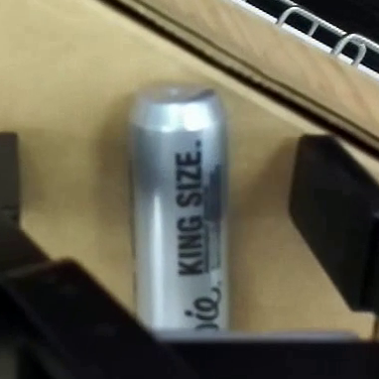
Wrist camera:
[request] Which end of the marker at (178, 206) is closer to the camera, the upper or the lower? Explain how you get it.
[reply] Ends: upper (176, 85); lower (180, 332)
Axis, lower to upper (right, down, forward): x=0.00, y=-0.94, z=-0.34
Result: the upper end
